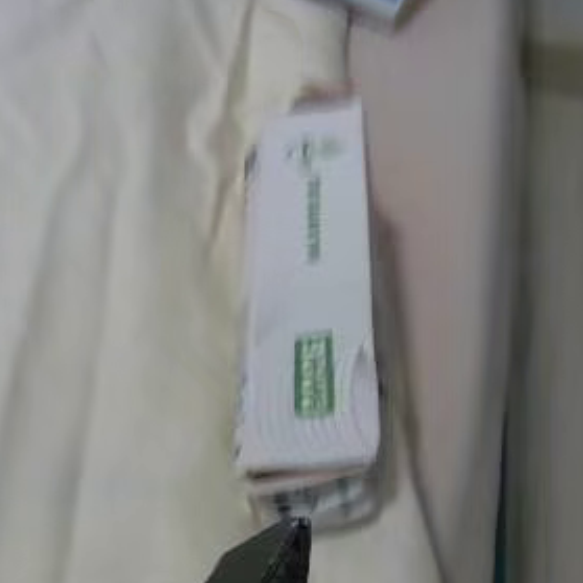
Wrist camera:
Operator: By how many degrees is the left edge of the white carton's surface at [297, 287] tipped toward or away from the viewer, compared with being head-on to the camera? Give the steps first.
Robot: Normal (right, down, forward): x=0.01, y=-0.64, z=-0.77
Result: Toward by 1 deg.
